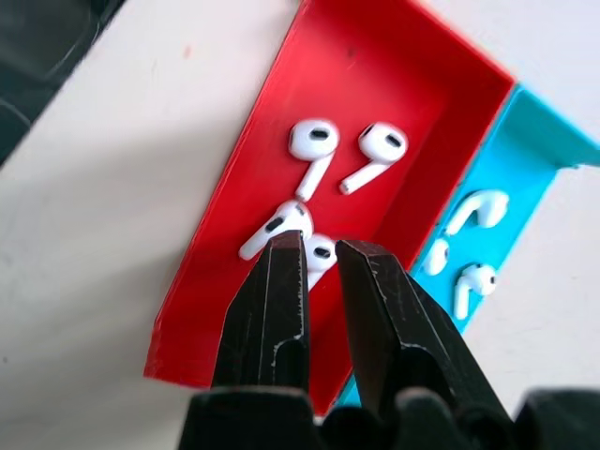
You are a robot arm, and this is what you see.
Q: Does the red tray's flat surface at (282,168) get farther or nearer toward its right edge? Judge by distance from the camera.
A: Farther.
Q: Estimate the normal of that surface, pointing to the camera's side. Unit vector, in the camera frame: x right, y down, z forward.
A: [0.24, 0.26, -0.94]
